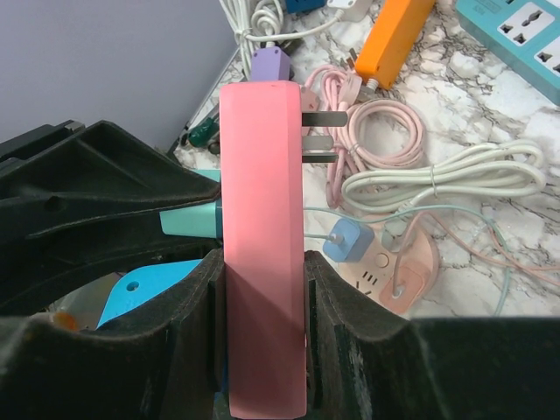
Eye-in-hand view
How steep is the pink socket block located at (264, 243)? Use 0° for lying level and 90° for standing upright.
12 degrees

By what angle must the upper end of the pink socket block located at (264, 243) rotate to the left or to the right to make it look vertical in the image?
turn it right by 1 degree

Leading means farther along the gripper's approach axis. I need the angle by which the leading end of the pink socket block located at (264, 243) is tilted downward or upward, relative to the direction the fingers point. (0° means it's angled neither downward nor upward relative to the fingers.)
up by 40 degrees

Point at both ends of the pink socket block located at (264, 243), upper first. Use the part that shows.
(260, 81) and (267, 419)

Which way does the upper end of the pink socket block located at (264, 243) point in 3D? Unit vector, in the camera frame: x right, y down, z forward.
x=-0.02, y=-1.00, z=0.01

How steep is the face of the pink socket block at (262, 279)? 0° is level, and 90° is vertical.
37 degrees

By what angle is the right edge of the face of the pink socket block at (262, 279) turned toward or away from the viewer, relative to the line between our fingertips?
toward by 3 degrees

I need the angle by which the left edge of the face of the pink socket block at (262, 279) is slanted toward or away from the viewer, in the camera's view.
away by 7 degrees

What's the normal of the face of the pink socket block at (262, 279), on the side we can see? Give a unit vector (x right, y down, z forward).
x=-0.06, y=0.00, z=-1.00

